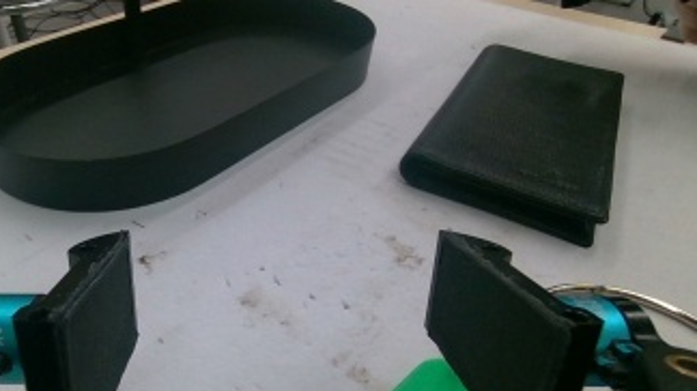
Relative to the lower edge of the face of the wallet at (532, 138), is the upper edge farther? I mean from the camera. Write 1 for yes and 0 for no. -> 1
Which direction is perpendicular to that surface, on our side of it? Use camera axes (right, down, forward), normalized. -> [0.17, -0.79, -0.59]
